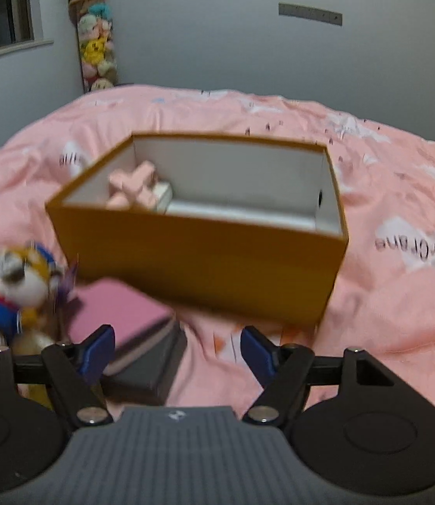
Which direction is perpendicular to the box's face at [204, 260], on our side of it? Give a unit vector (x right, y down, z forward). (-0.24, 0.61, -0.76)
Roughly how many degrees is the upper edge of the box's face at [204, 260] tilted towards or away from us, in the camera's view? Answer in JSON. {"direction": "towards", "degrees": 41}
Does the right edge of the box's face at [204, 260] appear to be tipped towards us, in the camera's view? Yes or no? Yes
